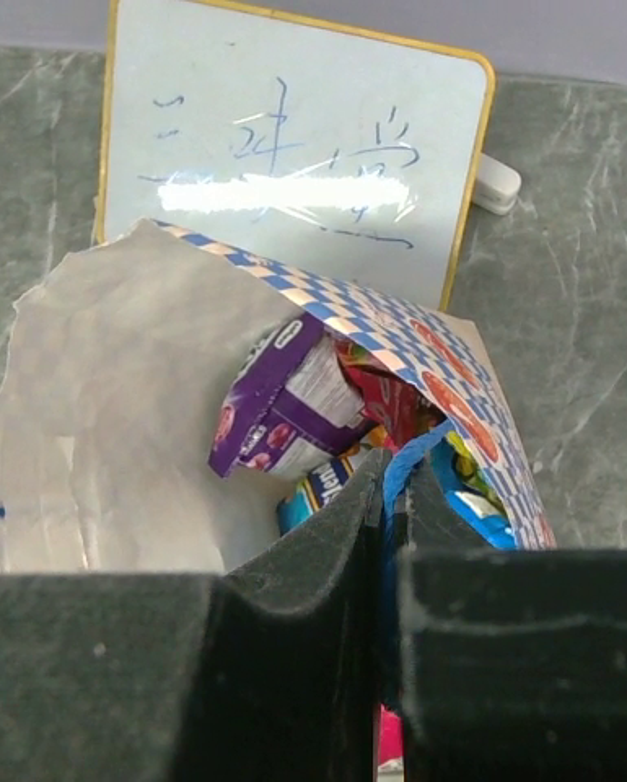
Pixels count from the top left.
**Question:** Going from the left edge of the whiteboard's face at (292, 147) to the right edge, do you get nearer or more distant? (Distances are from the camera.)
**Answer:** Nearer

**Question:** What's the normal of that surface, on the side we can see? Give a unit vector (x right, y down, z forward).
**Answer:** [-0.22, 0.28, -0.93]

